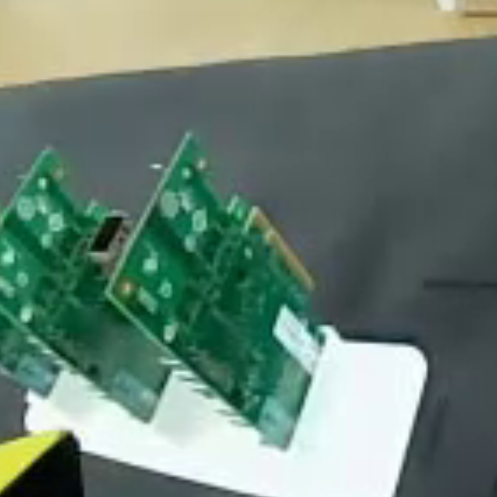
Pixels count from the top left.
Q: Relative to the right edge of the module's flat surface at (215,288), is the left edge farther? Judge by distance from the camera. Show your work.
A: Normal (right, down, forward): x=0.82, y=0.05, z=-0.58
Result: No
